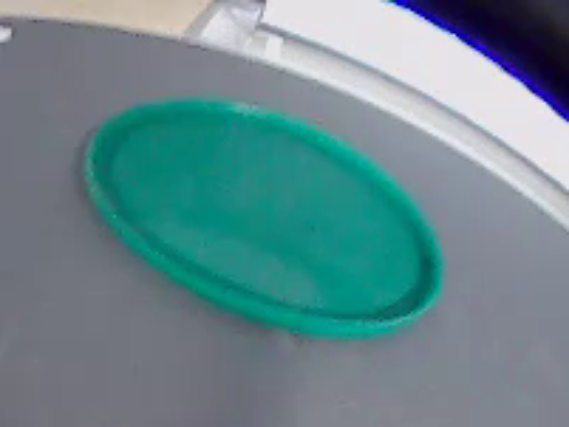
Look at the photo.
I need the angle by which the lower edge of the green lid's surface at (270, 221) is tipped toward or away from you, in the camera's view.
40 degrees toward me.
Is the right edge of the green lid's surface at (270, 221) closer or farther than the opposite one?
Farther.
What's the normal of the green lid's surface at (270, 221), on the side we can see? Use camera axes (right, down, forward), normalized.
[0.28, -0.63, -0.73]
